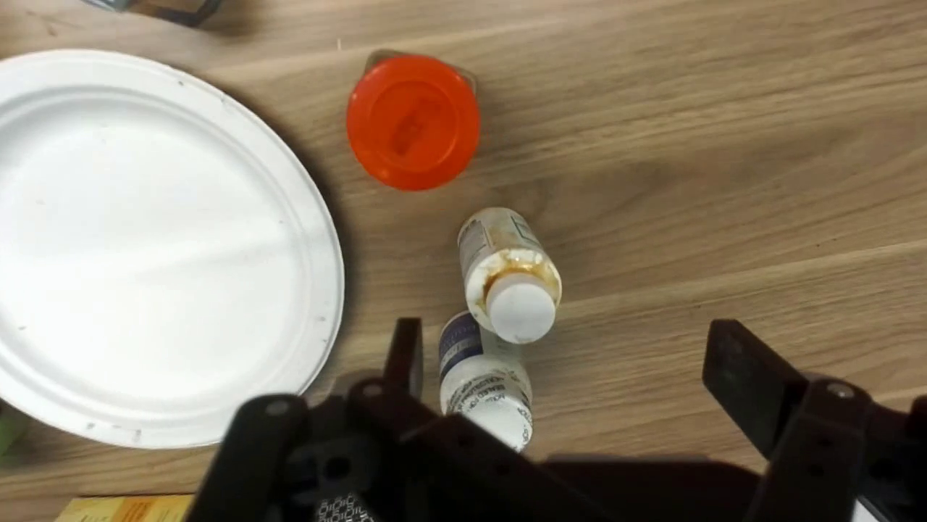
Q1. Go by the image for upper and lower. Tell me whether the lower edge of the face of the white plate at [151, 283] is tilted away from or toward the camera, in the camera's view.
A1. away from the camera

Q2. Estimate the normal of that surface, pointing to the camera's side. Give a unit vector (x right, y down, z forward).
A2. (0.04, 0.34, -0.94)

